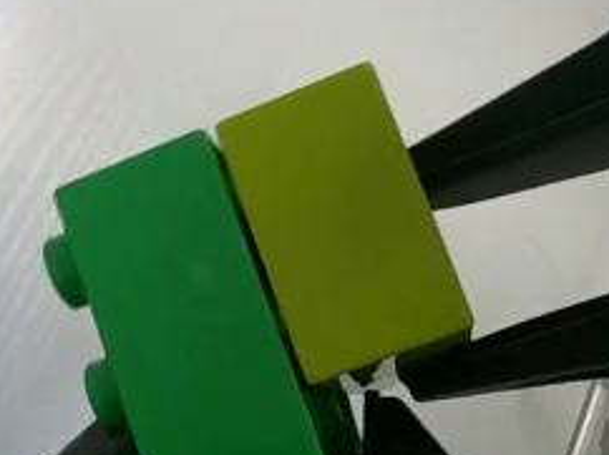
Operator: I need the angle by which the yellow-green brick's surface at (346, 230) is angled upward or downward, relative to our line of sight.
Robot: 10° up
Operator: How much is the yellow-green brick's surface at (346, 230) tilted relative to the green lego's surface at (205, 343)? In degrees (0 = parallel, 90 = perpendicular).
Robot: 1°
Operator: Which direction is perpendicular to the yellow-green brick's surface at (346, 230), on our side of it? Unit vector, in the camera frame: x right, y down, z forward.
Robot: x=-0.14, y=-0.18, z=-0.97
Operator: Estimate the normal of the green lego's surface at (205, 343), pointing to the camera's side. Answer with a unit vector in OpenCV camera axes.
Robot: x=-0.16, y=-0.17, z=-0.97
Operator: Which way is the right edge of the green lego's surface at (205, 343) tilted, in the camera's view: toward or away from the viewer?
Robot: toward
